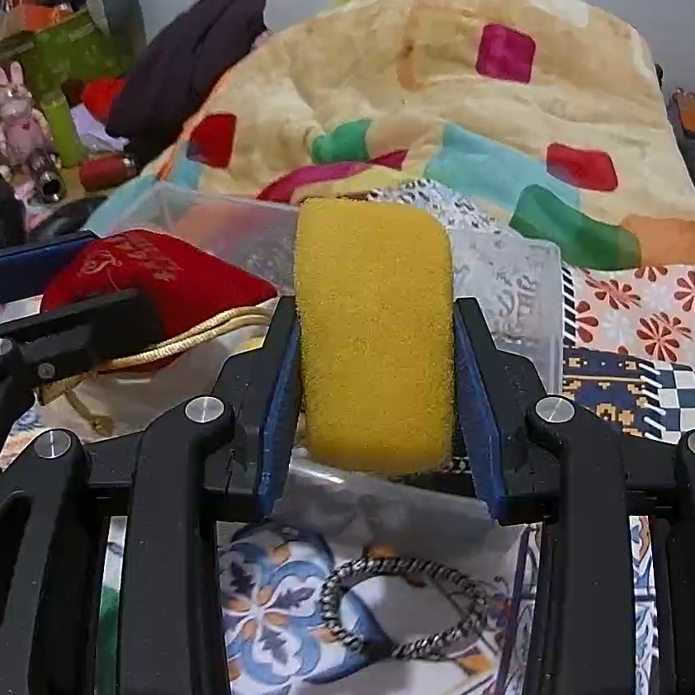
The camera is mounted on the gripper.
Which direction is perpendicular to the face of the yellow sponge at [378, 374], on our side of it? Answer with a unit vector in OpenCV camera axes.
[-0.01, 0.02, -1.00]

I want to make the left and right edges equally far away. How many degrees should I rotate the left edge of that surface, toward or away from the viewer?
turn it 3 degrees away from the viewer

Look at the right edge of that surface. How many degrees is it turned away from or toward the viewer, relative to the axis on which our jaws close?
2 degrees away

